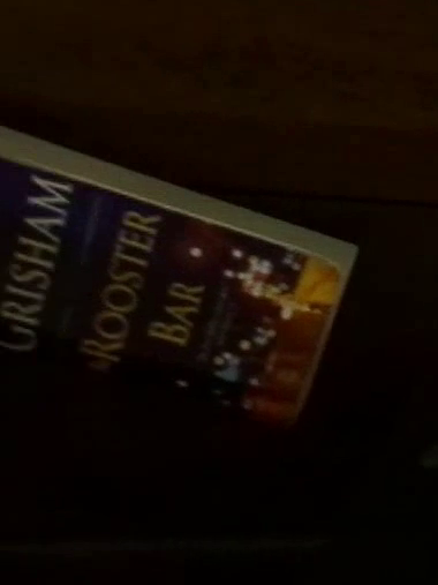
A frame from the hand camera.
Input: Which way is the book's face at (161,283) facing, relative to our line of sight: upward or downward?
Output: down
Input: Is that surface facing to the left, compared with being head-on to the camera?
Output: yes
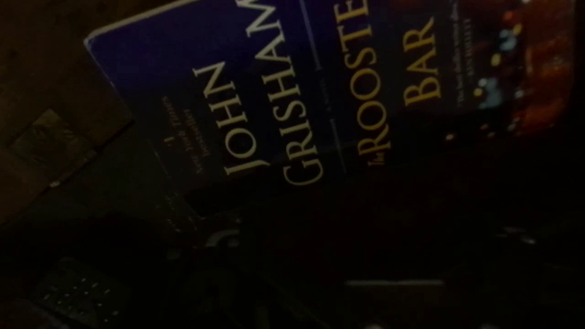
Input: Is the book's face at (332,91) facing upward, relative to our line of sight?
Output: no
